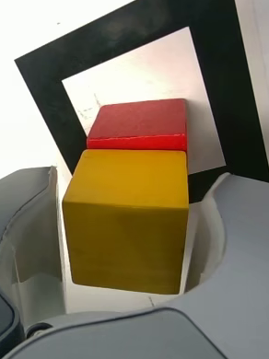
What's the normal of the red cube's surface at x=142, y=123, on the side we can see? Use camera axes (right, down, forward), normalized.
(-0.07, -0.86, -0.51)

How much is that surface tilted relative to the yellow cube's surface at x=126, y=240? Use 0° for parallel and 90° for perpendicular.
84°

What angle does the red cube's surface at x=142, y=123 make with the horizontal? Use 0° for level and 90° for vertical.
90°

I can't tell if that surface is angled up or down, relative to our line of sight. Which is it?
up

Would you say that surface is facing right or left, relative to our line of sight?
left

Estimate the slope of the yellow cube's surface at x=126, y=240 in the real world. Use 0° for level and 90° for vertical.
6°

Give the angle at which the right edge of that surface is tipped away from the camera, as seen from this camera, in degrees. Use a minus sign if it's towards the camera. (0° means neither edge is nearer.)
-8

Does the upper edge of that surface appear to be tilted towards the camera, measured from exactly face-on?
yes

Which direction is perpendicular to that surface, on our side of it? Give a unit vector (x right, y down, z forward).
(-0.09, 0.42, -0.90)

